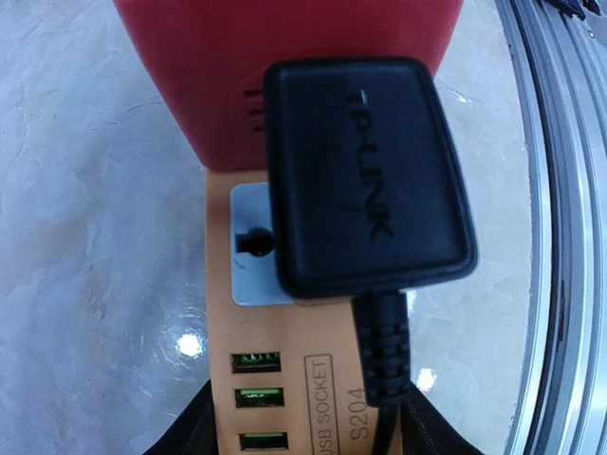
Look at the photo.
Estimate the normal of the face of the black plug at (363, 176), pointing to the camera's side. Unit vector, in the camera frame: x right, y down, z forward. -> x=-0.01, y=-0.15, z=-0.99
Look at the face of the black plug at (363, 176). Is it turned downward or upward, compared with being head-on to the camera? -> Up.
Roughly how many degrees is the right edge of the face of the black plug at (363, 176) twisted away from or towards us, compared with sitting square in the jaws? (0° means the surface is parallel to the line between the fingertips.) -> 0°.
